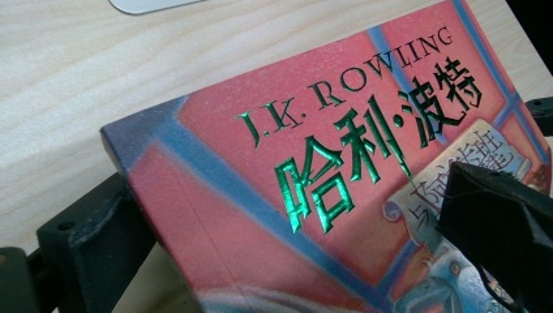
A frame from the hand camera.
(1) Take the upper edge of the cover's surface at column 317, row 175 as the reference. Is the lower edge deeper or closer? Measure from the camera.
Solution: closer
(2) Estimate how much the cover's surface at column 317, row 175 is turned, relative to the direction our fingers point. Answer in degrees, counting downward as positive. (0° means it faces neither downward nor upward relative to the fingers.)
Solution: -32
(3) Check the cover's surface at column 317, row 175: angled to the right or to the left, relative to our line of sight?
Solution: to the right
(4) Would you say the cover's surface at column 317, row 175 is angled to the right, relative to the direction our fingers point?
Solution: yes
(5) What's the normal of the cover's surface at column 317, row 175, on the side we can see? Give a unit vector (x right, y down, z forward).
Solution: x=0.36, y=-0.23, z=-0.90
